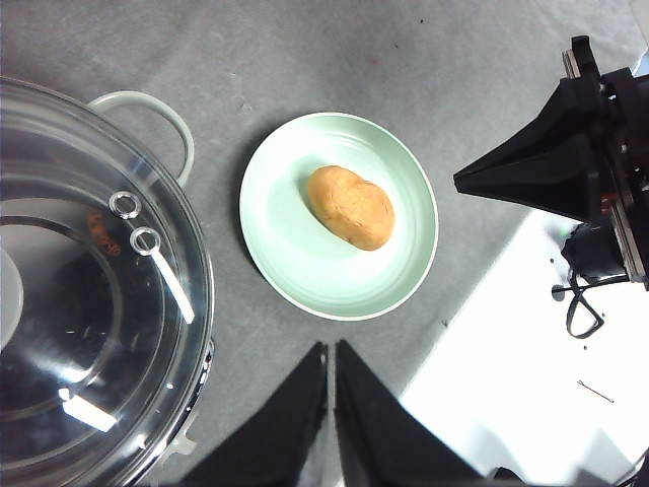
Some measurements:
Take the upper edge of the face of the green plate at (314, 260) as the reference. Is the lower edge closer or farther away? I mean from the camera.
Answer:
Closer
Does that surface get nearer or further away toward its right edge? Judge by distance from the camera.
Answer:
Further away
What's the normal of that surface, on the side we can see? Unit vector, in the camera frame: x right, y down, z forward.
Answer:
x=0.32, y=-0.18, z=-0.93
